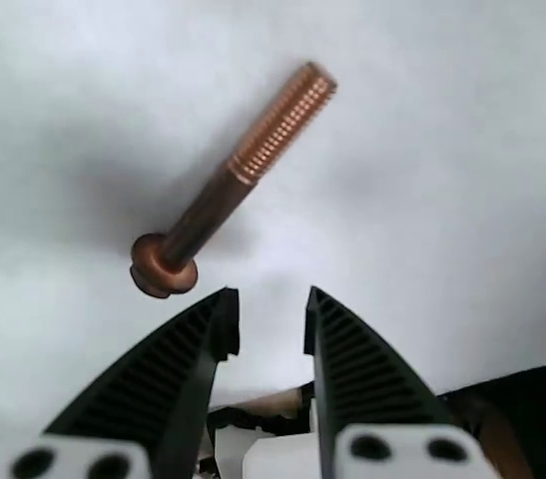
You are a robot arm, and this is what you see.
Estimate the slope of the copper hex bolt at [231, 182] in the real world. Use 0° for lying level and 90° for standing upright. 4°
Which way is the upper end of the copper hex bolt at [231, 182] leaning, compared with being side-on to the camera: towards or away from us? towards
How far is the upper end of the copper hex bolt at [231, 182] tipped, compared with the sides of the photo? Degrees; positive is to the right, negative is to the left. 40
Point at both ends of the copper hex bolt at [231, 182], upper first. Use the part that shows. [324, 70] and [141, 290]
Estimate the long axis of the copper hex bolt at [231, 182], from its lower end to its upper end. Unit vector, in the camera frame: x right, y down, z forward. [0.62, -0.63, -0.46]
